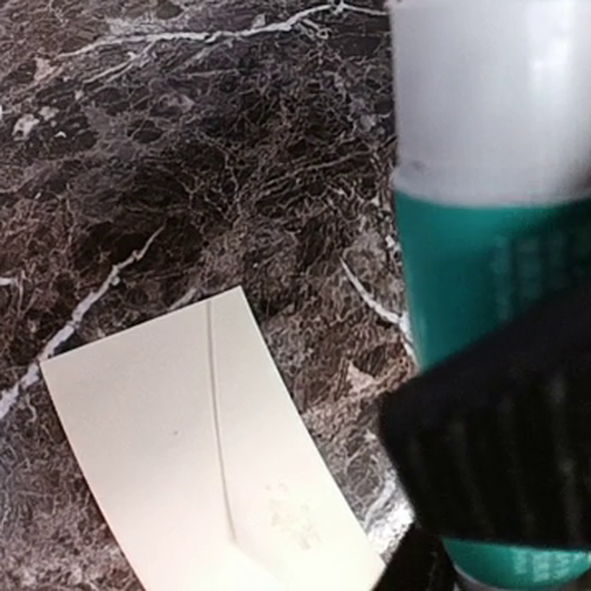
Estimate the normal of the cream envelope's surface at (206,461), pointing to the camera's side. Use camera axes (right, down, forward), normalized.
(0.18, -0.25, -0.95)
